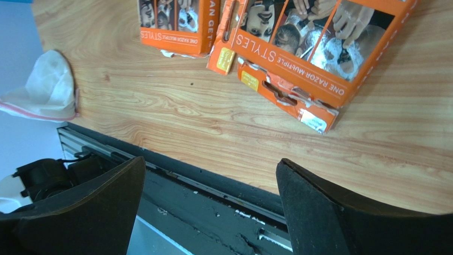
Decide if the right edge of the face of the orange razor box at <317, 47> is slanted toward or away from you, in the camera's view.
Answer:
toward
